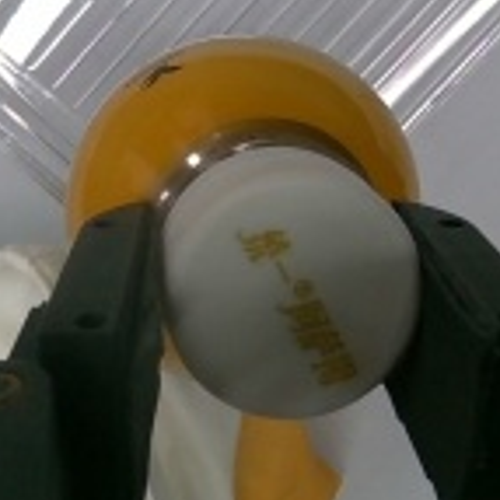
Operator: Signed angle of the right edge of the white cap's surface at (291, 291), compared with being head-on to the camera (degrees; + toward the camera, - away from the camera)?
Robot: -7
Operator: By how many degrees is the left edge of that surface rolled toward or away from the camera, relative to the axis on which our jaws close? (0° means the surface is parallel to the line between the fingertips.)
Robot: 0°
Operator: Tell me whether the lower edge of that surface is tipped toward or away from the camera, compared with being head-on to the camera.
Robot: Away
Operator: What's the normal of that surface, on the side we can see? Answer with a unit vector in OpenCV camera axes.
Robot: x=0.07, y=0.19, z=-0.98
